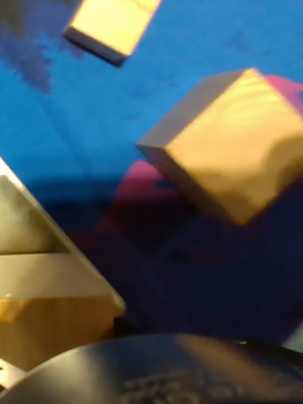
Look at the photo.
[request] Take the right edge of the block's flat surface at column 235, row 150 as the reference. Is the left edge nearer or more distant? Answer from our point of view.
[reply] nearer
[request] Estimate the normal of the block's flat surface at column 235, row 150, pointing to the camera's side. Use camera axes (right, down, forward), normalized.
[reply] x=0.26, y=0.14, z=-0.96
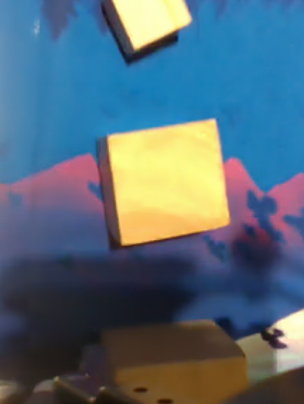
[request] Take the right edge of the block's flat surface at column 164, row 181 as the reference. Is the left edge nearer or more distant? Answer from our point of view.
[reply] nearer
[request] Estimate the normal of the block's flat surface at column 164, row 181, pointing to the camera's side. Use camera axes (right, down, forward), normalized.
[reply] x=0.16, y=0.05, z=-0.99
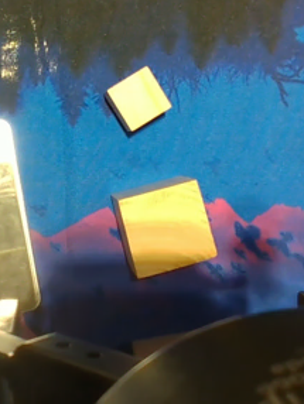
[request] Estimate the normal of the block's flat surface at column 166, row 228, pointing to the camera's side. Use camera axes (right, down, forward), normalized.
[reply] x=0.12, y=0.07, z=-0.99
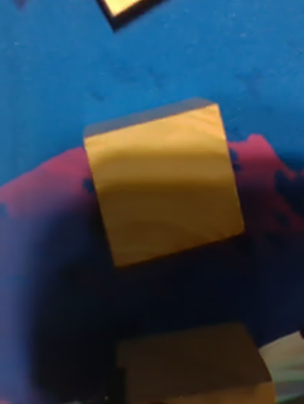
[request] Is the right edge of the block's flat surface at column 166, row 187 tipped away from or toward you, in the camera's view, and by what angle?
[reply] away from me by 5°
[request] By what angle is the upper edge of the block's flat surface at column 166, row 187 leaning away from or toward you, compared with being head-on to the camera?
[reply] toward me by 10°
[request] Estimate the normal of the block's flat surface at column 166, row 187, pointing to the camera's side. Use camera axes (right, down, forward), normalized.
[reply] x=0.06, y=0.20, z=-0.98
